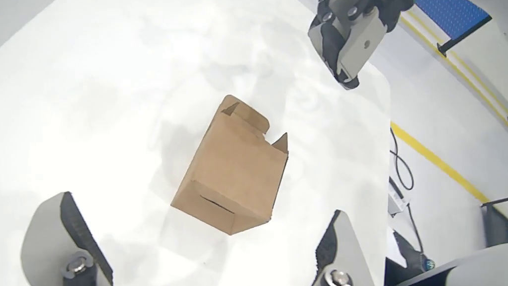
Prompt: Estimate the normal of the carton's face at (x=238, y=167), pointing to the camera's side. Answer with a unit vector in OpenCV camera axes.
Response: (0.52, -0.45, -0.73)

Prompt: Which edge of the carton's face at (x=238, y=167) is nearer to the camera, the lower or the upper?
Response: the lower edge

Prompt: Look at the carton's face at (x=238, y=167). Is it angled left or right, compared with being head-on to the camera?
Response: right

